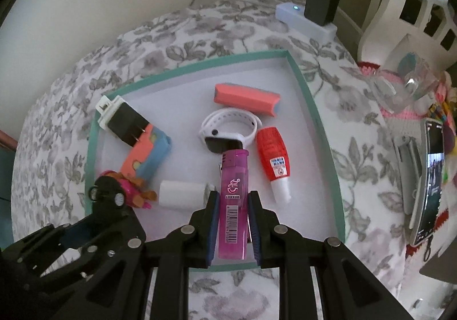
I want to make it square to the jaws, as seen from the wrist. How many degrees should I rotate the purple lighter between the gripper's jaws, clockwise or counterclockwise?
turn it 2° counterclockwise
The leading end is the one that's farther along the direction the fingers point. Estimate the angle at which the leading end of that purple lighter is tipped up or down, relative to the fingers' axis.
56° up
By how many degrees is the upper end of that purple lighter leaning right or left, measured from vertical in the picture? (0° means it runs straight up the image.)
2° right
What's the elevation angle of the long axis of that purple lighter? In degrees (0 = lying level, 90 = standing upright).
1°
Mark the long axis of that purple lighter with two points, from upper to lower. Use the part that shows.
[235, 149] and [232, 259]
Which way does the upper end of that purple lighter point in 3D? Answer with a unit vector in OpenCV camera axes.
(0.04, -0.96, 0.28)
